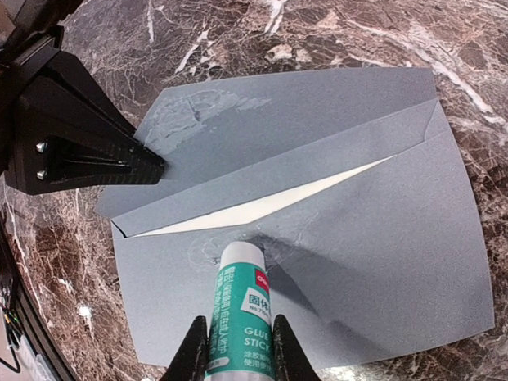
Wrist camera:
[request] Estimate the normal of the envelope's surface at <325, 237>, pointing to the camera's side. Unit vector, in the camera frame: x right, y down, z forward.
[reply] x=-0.40, y=-0.12, z=-0.91
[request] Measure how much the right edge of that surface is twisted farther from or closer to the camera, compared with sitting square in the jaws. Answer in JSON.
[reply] {"direction": "closer", "degrees": 26}
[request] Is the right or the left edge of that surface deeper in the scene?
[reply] Left
